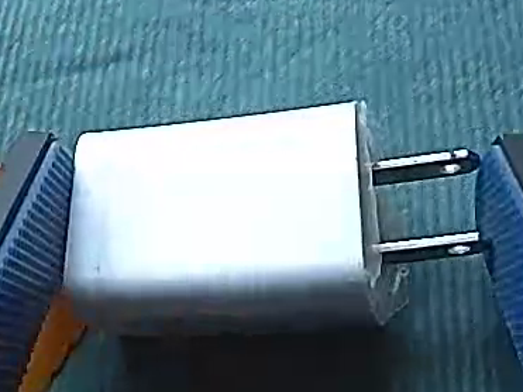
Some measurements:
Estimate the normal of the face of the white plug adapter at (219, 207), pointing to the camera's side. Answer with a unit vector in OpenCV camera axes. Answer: [-0.22, -0.30, -0.93]
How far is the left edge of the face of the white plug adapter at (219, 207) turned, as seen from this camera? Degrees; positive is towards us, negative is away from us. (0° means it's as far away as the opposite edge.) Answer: -16
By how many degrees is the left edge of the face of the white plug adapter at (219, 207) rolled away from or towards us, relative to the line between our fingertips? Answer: 12° away
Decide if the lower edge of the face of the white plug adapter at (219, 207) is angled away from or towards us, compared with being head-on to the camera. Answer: towards
